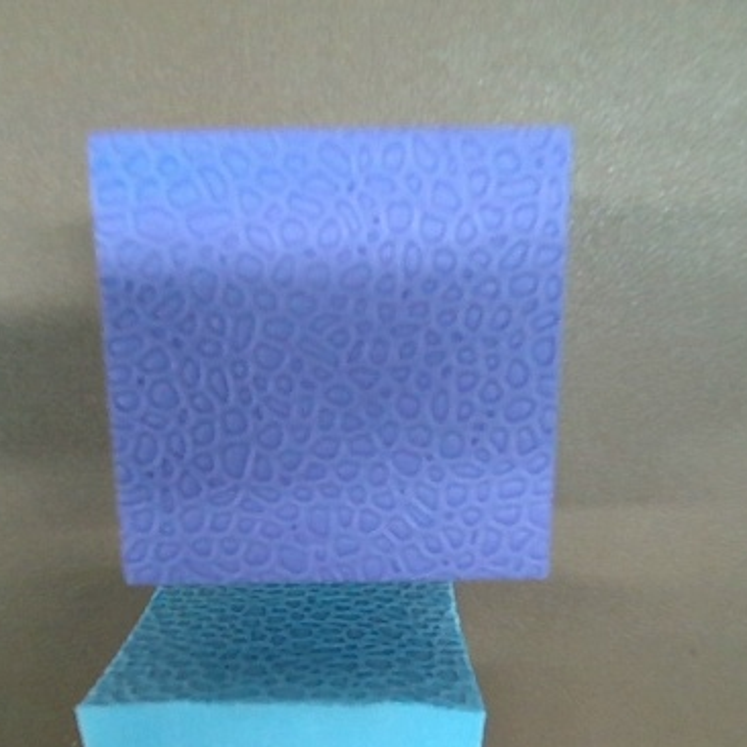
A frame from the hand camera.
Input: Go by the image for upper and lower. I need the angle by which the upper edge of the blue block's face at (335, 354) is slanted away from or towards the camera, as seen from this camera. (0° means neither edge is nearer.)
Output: 6 degrees towards
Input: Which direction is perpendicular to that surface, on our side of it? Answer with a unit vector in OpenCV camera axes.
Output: (0.01, 0.14, -0.99)
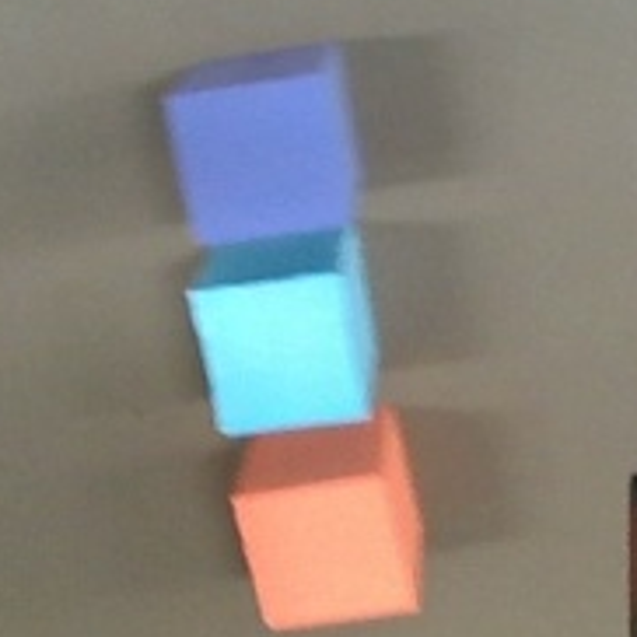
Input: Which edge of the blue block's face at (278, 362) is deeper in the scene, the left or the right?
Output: left
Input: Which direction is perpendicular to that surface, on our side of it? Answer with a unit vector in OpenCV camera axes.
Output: (-0.15, 0.45, -0.88)
